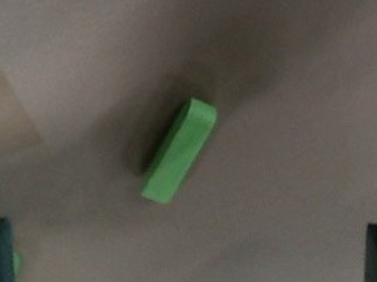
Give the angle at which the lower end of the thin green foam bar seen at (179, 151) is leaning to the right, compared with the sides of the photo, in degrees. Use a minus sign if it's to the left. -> -28
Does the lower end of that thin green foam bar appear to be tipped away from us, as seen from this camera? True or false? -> True
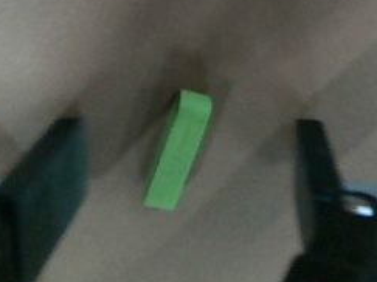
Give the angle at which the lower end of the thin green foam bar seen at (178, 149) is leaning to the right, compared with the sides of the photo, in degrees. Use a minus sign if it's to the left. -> -18
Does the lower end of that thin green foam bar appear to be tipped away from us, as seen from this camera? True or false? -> True
